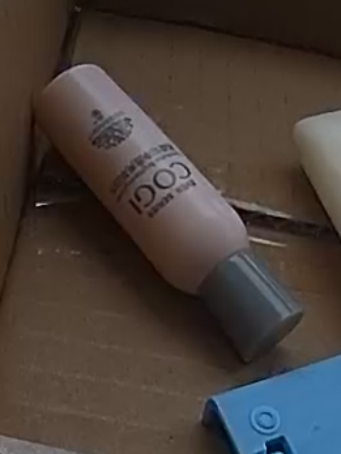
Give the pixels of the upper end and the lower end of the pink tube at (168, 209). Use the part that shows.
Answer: (53, 78) and (275, 345)
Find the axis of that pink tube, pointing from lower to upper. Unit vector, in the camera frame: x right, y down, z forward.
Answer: (-0.61, -0.73, 0.30)
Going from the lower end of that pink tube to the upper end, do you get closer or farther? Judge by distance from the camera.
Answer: farther
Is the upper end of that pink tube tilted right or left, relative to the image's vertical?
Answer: left
